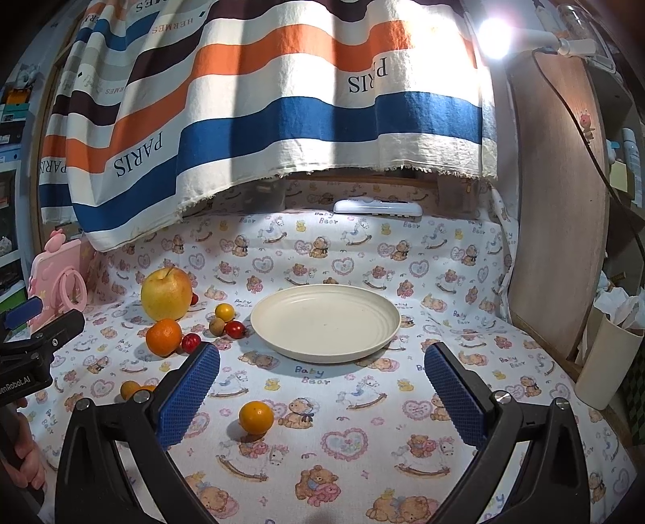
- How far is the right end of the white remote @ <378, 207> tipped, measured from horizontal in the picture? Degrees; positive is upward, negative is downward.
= -3
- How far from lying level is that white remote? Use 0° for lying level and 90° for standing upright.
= 0°
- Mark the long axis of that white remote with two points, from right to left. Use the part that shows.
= <422, 210> and <333, 205>
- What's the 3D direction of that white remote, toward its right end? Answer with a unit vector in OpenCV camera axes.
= x=0.98, y=0.06, z=-0.20
